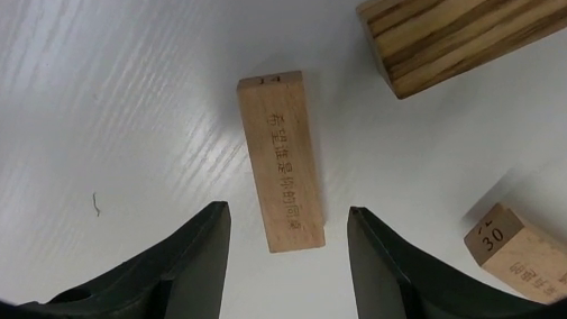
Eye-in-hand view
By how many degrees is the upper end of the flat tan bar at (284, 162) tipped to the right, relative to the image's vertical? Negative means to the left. -11
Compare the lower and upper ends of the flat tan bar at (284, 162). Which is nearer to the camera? the upper end
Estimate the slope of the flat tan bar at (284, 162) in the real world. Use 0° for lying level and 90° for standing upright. 2 deg
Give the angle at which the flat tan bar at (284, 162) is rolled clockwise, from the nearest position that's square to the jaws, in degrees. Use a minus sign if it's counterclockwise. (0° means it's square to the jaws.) -10
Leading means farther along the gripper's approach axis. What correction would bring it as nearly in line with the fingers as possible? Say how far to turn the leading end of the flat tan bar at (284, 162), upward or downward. turn it downward by 65 deg
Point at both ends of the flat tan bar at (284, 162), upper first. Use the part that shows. (267, 73) and (300, 251)
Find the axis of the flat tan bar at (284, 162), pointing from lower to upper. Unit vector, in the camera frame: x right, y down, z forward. [-0.17, -0.90, -0.41]
